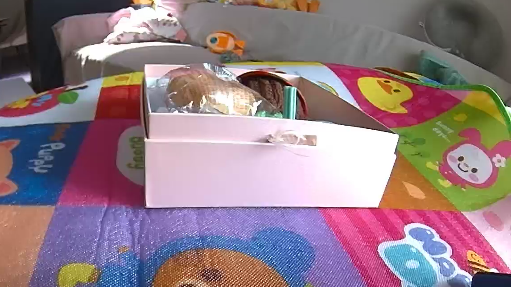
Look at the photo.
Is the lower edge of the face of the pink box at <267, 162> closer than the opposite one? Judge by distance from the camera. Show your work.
Normal (right, down, forward): [0.30, 0.36, -0.88]
Result: no
